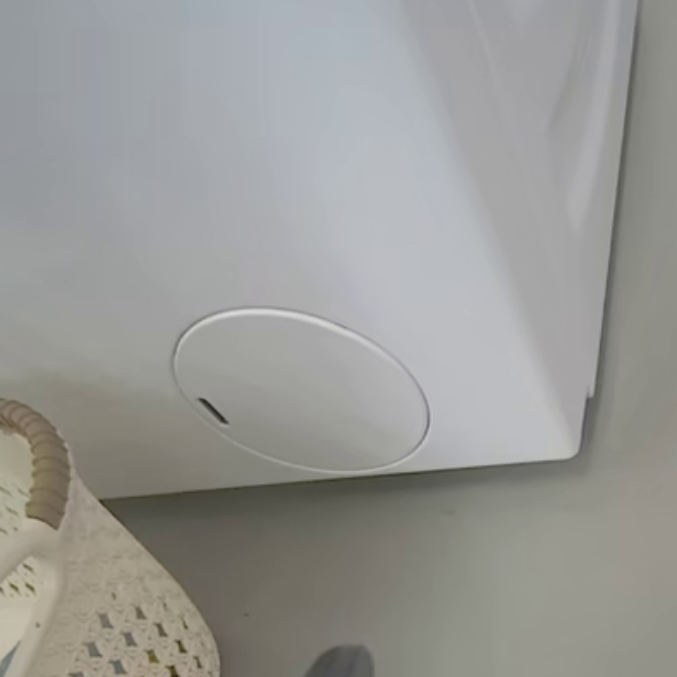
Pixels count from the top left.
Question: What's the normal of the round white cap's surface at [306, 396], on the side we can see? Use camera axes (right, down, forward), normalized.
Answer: (-0.21, 0.76, -0.61)

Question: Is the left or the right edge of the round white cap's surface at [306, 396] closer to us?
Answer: Right

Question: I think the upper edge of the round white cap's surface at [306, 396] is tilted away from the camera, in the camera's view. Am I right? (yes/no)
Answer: No

